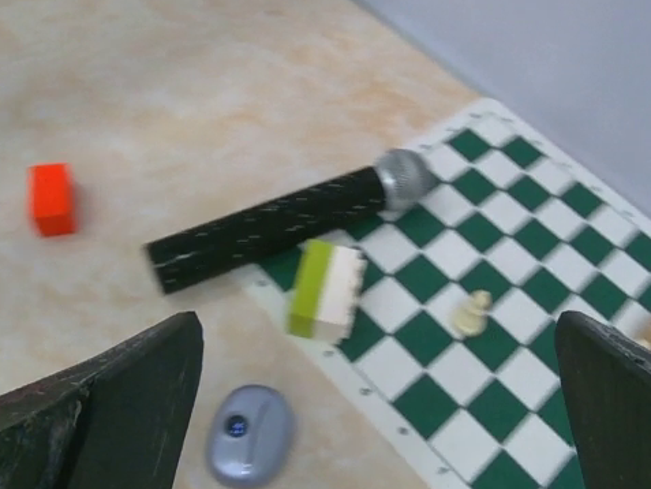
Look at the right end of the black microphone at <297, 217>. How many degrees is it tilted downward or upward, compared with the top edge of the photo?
21 deg upward.
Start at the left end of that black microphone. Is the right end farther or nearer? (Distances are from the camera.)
Farther.
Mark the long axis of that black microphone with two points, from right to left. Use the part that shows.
<432, 165> and <154, 273>
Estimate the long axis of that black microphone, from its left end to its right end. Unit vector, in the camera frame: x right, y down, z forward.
[0.88, -0.37, 0.29]
